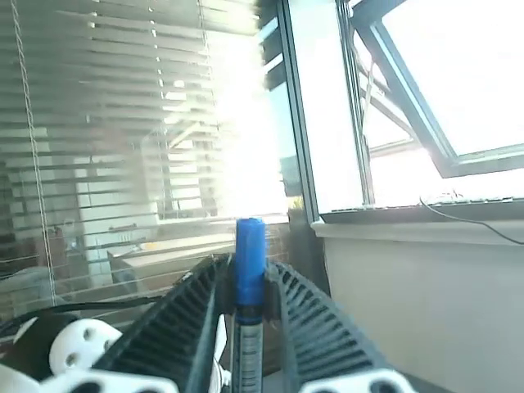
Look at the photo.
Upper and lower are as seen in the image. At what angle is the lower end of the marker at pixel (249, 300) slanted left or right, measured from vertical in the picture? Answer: Left by 2 degrees
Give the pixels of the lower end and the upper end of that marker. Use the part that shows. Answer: (245, 392) and (252, 218)
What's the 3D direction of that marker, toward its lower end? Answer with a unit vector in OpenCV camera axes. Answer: x=-0.04, y=1.00, z=0.04
